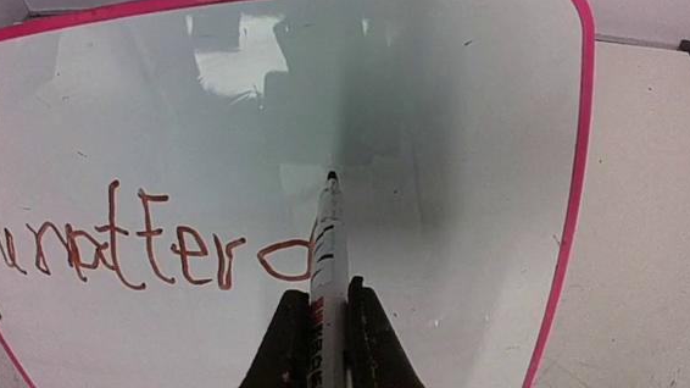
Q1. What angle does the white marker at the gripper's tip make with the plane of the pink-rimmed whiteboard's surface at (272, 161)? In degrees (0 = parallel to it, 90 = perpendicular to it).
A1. 85 deg

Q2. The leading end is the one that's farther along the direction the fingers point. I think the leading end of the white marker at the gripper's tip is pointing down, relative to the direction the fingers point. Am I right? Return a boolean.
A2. true

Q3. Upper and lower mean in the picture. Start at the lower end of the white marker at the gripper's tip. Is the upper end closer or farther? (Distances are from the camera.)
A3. farther

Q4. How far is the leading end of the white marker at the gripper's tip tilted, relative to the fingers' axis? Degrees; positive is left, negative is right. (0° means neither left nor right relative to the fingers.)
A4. -1

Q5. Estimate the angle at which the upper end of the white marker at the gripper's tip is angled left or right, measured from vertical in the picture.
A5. 1 deg right

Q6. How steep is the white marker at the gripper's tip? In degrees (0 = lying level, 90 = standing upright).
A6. 40 deg

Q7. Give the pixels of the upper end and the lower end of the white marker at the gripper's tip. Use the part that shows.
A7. (330, 172) and (328, 387)

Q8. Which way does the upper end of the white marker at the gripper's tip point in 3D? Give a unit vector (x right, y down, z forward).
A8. (-0.03, -0.38, 0.92)

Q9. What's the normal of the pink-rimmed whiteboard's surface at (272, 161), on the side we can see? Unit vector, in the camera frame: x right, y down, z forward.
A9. (0.03, 0.46, -0.89)

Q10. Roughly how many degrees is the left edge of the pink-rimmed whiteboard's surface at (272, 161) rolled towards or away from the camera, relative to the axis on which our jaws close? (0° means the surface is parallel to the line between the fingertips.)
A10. 1 deg away

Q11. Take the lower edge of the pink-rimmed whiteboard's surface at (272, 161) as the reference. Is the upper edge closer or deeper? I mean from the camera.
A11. closer

